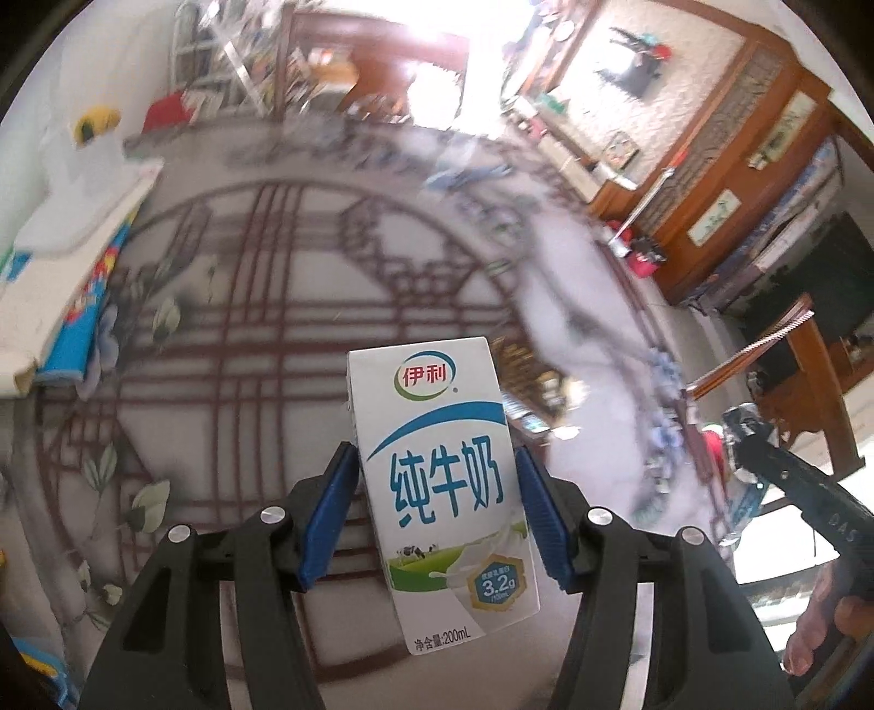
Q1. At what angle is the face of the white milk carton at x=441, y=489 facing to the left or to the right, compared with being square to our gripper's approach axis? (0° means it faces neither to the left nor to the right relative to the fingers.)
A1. To the right by 13°.

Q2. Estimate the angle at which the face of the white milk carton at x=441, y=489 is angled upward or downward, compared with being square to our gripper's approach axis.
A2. Upward by 32°.

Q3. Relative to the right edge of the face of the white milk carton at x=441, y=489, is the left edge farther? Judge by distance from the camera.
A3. No.

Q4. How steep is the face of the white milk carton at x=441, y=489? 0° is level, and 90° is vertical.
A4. 13°.

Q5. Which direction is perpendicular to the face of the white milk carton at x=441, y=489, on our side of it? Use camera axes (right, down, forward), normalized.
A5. [0.20, -0.32, -0.93]

